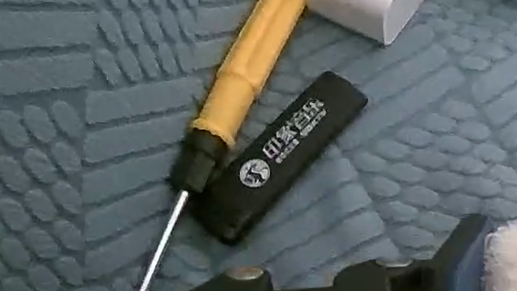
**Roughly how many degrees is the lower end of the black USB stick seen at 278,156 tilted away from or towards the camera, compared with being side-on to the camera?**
towards by 17 degrees

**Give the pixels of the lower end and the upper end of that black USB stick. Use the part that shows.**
208,232 and 351,82

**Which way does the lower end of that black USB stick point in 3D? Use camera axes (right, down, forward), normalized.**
x=-0.69, y=0.67, z=-0.28

